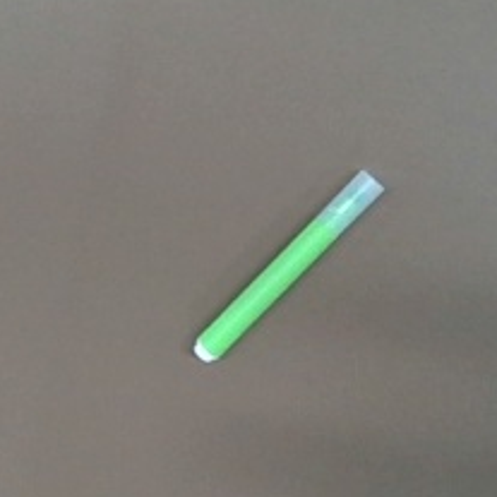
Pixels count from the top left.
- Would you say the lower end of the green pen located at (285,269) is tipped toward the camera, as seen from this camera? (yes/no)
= No.
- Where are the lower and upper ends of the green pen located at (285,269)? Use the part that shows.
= (199,357) and (374,178)
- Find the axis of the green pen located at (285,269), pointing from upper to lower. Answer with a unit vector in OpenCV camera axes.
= [-0.67, 0.72, 0.18]
